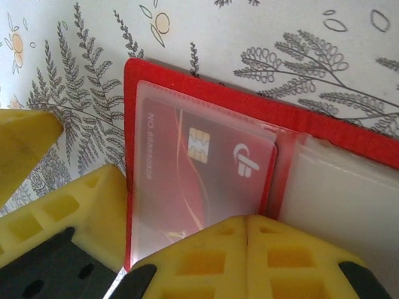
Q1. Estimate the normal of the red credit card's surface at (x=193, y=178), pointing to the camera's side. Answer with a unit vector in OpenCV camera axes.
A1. [-0.65, 0.28, -0.70]

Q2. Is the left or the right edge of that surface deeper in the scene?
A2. the left edge

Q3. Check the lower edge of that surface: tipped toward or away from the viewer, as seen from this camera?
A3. away from the viewer

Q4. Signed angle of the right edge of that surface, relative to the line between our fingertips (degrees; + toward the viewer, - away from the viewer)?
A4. 33

